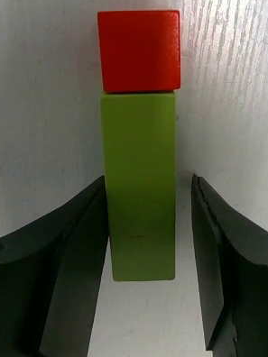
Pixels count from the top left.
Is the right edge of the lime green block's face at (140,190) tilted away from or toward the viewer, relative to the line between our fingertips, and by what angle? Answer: Away from the viewer by 4°
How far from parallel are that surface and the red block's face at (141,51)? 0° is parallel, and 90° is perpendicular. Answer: 2°
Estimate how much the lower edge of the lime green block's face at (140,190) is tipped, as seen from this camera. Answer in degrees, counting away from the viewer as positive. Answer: 27
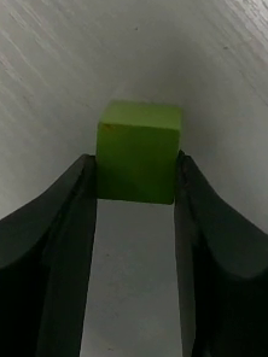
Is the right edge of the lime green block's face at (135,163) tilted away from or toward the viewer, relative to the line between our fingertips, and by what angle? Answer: Toward the viewer by 2°
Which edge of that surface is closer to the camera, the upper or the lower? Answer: The upper edge
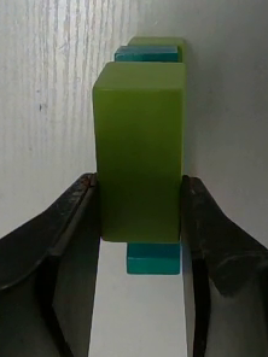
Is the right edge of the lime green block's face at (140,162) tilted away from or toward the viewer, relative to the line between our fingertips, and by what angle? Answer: Toward the viewer by 2°
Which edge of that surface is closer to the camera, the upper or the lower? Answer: The upper edge
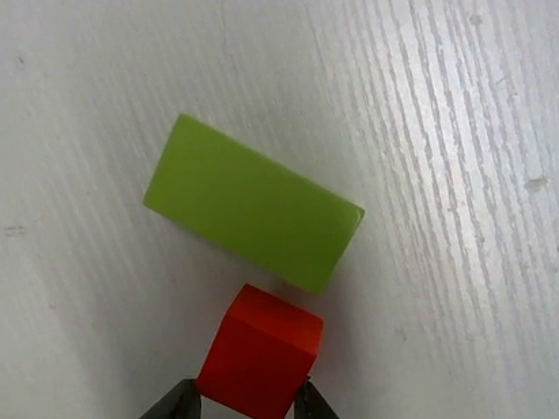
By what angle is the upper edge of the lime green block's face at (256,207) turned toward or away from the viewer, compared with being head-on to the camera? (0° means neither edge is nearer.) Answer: Toward the viewer by 5°
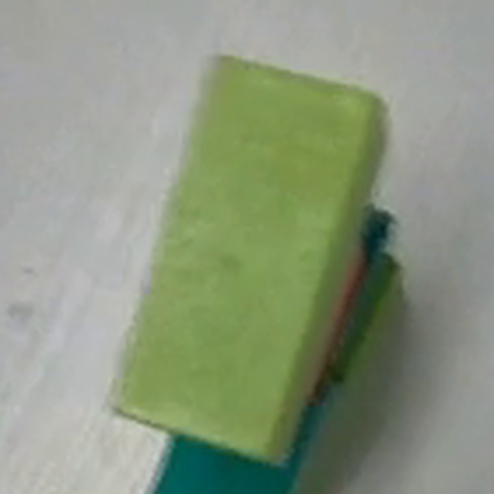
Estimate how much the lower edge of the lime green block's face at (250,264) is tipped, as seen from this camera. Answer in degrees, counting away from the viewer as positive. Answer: -10
